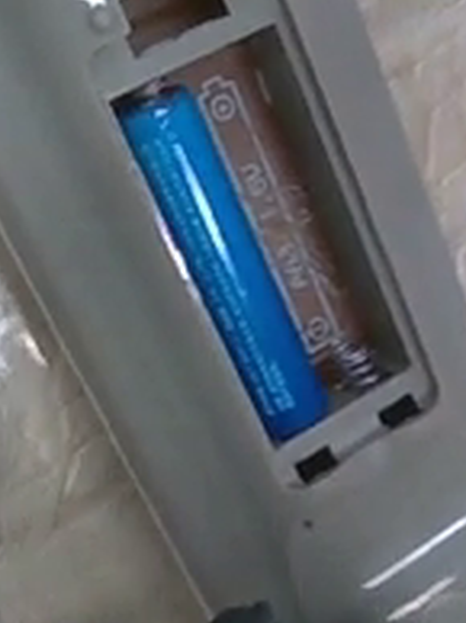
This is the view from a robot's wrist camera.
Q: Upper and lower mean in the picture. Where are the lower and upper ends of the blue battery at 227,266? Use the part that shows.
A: 301,432 and 150,91
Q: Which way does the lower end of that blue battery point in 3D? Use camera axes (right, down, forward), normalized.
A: x=0.38, y=0.87, z=0.30
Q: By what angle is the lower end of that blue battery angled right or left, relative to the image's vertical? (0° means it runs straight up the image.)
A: 24° right
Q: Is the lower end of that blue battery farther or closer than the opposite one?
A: farther
